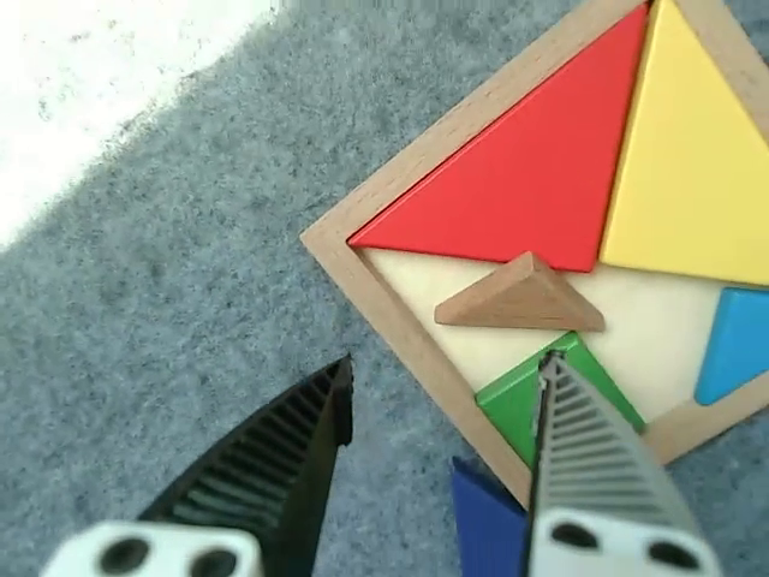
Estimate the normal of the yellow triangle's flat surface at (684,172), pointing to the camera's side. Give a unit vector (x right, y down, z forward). (-0.11, 0.23, -0.97)
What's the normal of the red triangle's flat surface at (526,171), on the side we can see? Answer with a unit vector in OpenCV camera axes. (-0.14, 0.21, -0.97)
